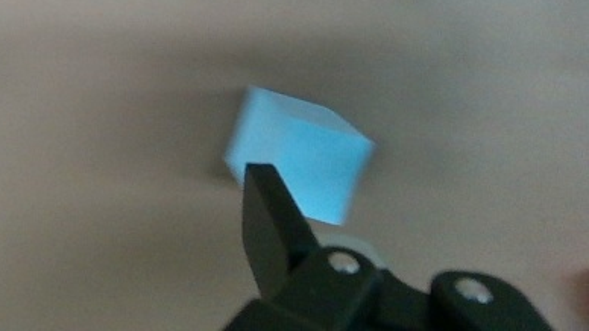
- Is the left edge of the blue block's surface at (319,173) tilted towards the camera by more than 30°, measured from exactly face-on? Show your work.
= Normal (right, down, forward): (0.29, 0.35, -0.89)
Result: no
